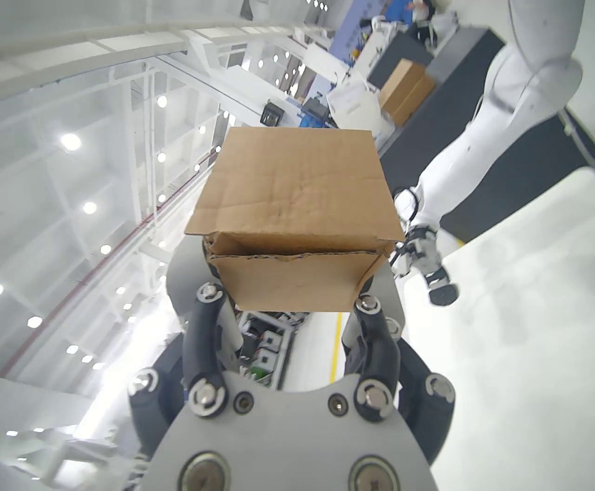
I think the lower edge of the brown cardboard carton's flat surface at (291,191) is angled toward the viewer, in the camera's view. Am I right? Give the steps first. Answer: Normal (right, down, forward): x=-0.01, y=-0.55, z=-0.83
Result: Yes
